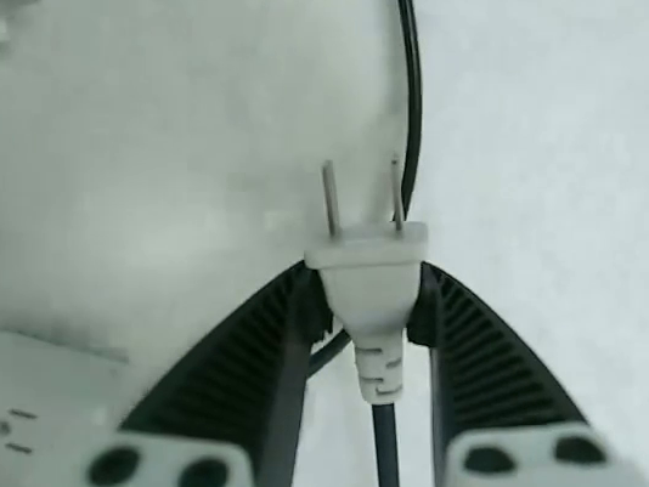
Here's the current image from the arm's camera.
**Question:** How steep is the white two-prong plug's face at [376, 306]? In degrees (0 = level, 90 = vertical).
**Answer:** 4°

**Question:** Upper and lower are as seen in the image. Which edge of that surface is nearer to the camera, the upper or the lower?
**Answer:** The upper edge

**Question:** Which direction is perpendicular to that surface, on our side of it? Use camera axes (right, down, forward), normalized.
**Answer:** (-0.15, 0.35, -0.92)

